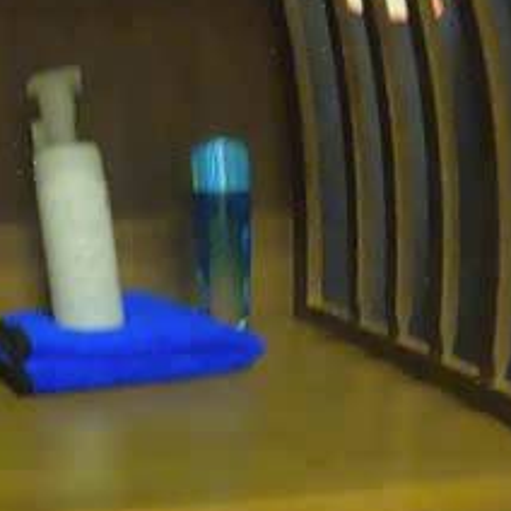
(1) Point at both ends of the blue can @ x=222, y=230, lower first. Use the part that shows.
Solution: x=221, y=325 and x=218, y=136
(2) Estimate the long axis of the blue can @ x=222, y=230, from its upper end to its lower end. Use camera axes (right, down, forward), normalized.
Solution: (-0.04, 0.97, 0.24)
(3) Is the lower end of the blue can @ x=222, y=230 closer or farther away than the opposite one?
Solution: Farther away
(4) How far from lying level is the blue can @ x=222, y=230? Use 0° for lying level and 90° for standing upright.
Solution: 85 degrees
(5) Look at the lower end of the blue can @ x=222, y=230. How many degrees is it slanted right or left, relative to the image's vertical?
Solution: 1 degree right
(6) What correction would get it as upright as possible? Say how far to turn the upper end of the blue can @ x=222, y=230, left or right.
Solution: Turn it 1 degree left
